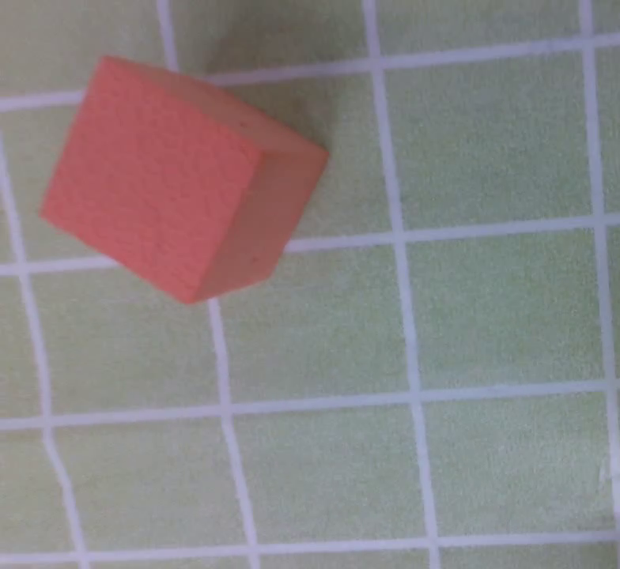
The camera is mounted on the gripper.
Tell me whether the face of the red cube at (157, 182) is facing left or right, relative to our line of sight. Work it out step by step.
Normal (right, down, forward): (-0.32, 0.19, -0.93)
Result: left

